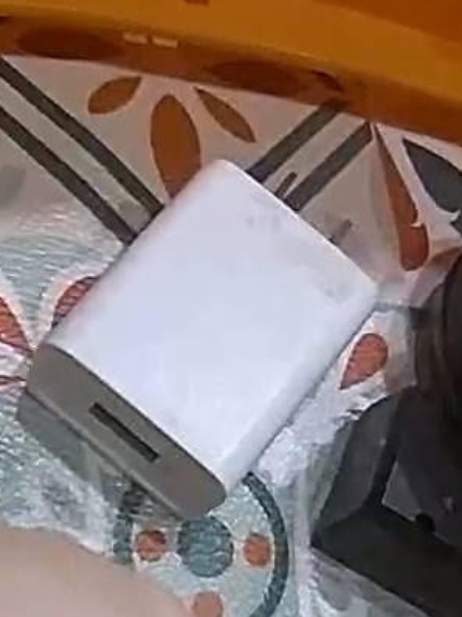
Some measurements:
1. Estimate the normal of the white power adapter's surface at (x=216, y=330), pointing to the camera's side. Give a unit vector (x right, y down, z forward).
x=0.35, y=-0.40, z=-0.85
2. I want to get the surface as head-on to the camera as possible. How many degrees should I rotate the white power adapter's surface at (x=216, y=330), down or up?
turn it down by 24°
